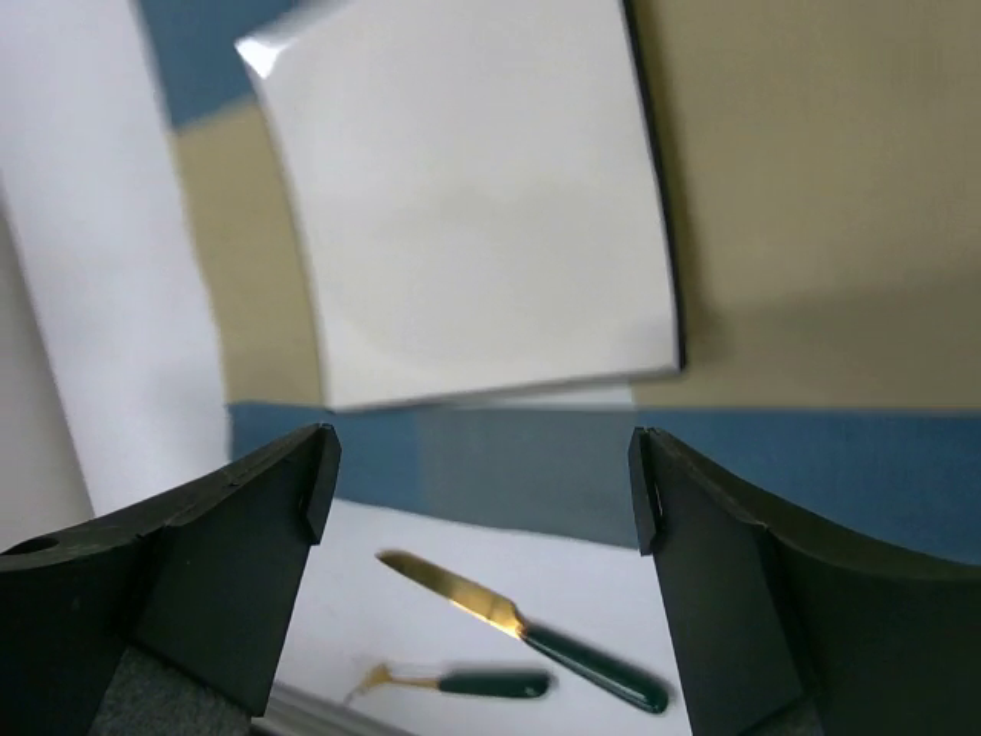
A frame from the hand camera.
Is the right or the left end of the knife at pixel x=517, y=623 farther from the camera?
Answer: The left end.
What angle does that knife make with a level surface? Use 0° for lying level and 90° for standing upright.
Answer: 2°.
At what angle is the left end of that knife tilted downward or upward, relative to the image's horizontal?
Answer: Upward by 29°.
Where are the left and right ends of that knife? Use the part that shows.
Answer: x=382, y=546 and x=666, y=706
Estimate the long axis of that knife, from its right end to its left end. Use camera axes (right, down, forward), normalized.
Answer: (-0.80, -0.24, 0.54)
